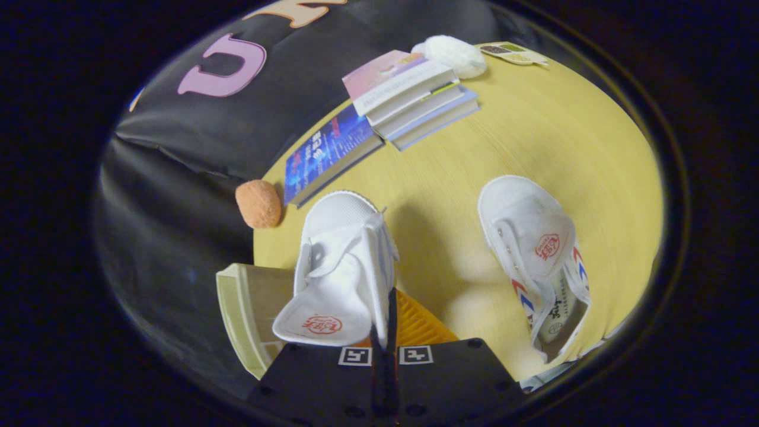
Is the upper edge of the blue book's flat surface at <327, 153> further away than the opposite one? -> yes
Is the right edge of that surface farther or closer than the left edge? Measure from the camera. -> closer
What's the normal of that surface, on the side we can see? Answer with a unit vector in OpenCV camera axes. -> x=-0.53, y=-0.23, z=-0.81
